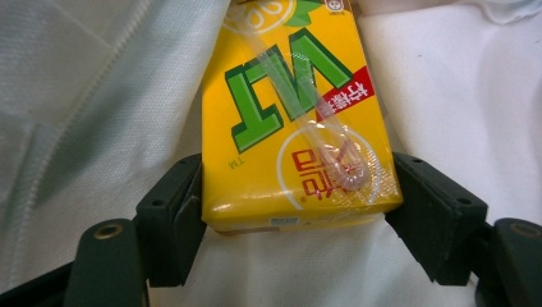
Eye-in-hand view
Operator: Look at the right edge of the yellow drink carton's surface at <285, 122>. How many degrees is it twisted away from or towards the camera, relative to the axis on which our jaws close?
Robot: 0 degrees
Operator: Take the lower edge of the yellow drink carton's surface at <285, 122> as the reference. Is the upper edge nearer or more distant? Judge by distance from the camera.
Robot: more distant
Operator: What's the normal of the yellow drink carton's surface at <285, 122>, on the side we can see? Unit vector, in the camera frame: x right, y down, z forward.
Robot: x=0.01, y=-0.34, z=-0.94
